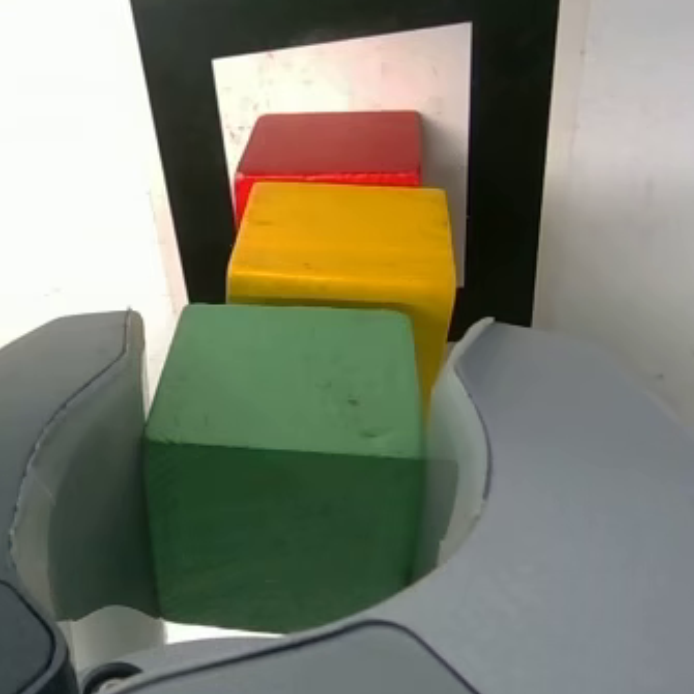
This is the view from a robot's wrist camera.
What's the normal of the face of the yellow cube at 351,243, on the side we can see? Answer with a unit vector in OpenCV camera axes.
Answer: (0.08, -0.80, -0.59)
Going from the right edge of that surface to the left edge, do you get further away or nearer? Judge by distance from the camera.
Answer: Nearer
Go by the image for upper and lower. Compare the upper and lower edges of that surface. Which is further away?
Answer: Upper
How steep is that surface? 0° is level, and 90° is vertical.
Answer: 88°
